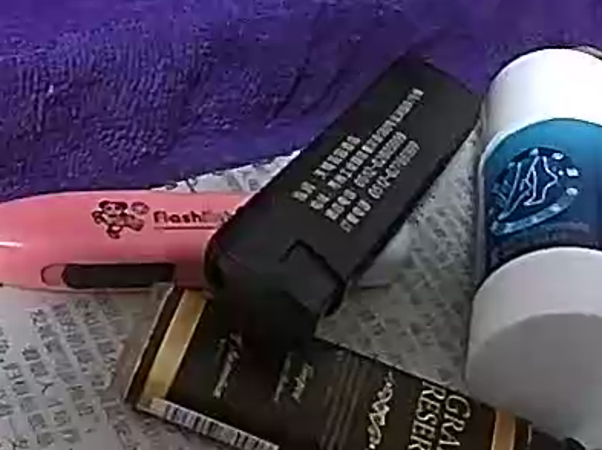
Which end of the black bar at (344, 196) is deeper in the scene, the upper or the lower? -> upper
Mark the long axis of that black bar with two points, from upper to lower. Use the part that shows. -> (449, 69) and (236, 321)
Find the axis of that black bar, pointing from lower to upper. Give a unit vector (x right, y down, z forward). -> x=0.47, y=-0.52, z=0.72
